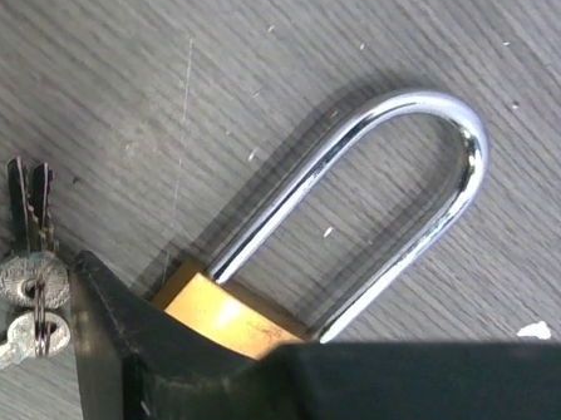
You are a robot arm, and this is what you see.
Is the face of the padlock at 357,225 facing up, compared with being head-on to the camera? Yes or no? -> no
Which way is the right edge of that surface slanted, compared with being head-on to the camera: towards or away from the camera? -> away
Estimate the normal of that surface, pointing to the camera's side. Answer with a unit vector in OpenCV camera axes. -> (0.41, 0.43, -0.80)
